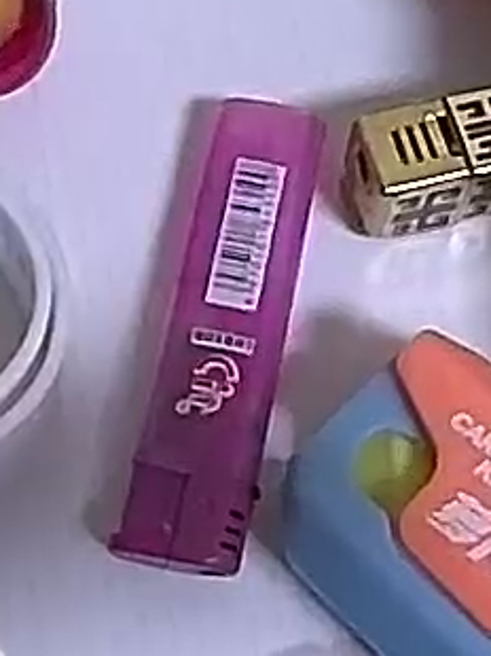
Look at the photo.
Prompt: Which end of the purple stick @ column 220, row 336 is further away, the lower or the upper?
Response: the upper end

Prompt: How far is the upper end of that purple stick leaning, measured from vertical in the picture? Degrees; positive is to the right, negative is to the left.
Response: 10

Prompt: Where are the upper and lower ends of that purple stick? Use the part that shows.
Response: column 260, row 99 and column 178, row 572

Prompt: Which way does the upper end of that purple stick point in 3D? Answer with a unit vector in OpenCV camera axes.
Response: [0.15, -0.93, 0.32]

